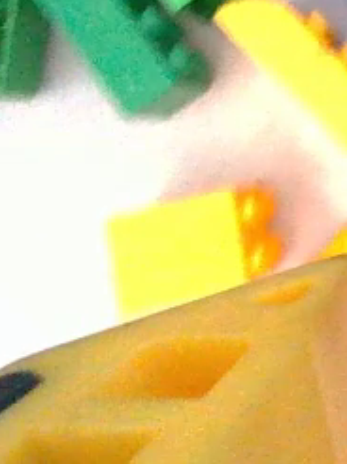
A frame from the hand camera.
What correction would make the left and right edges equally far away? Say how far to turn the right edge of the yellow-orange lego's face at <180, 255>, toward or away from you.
Turn it 20 deg away from me
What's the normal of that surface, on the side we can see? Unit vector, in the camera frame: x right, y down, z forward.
x=-0.35, y=0.07, z=-0.93
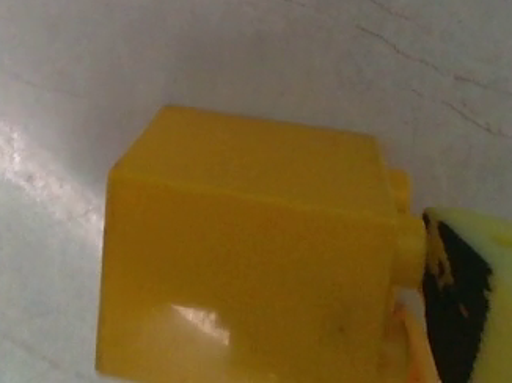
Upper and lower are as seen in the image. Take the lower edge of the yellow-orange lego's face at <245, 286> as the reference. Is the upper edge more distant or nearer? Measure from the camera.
Nearer
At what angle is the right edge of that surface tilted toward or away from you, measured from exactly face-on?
6 deg toward
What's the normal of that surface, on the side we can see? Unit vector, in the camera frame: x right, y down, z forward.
x=-0.08, y=0.35, z=-0.93
